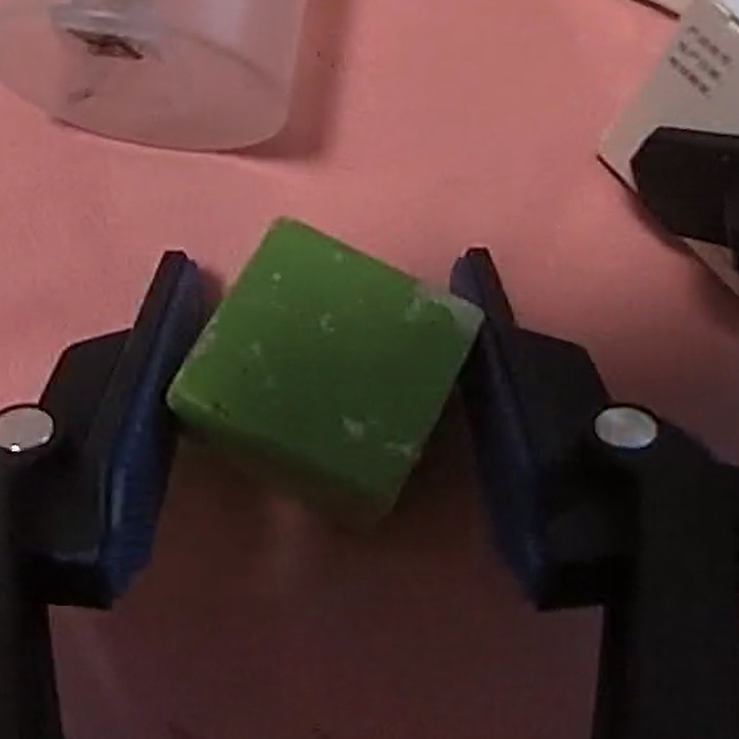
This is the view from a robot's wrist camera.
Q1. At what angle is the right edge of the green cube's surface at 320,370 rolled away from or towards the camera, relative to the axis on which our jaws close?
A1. 4° away from the camera

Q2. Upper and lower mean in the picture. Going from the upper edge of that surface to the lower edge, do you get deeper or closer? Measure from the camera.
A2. closer

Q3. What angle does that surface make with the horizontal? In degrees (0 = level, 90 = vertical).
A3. 5°

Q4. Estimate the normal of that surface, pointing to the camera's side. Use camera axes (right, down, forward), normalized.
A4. [0.12, -0.24, -0.96]

